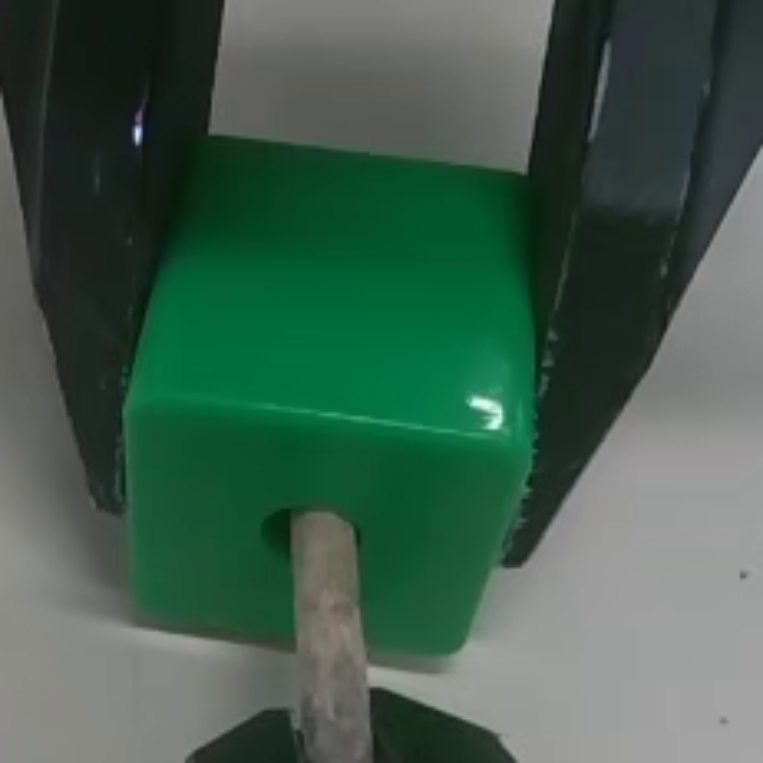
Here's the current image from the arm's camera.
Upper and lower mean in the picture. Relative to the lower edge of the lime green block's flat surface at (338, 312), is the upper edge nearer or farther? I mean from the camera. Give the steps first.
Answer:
Normal (right, down, forward): x=0.12, y=-0.65, z=-0.75
Result: farther
